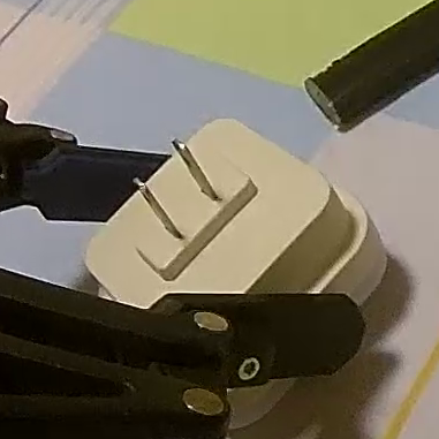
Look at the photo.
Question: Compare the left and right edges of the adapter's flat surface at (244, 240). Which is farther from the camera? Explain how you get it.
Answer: Normal (right, down, forward): (-0.43, -0.61, -0.67)
Result: The left edge.

